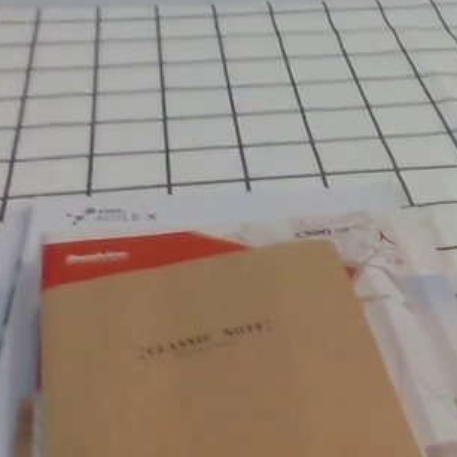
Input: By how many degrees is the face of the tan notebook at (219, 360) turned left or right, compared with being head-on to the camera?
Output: Left by 6°
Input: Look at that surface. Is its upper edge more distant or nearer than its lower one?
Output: More distant
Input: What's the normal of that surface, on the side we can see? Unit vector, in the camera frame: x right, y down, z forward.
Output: (-0.07, -0.77, -0.64)
